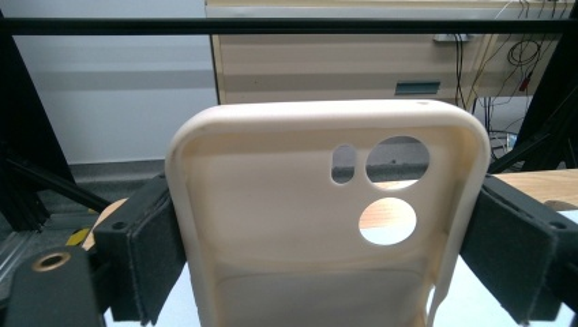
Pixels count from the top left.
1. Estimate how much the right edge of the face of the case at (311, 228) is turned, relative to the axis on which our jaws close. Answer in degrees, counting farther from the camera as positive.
2
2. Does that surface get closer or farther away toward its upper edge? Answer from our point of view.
closer
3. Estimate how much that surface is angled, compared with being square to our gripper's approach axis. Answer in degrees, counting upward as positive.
-6
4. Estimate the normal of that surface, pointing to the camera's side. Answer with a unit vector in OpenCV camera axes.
[0.04, 0.39, -0.92]
